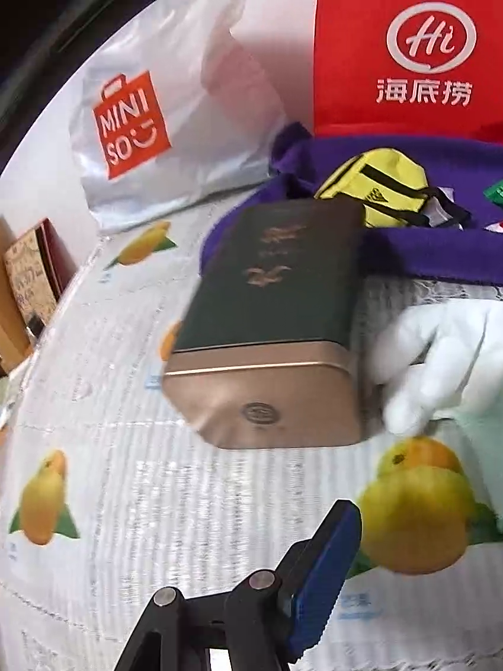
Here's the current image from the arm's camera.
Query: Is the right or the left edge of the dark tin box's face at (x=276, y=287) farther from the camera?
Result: The left edge
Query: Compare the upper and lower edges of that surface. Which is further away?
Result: The upper edge
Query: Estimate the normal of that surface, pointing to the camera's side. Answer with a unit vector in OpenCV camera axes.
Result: x=-0.30, y=-0.65, z=-0.69
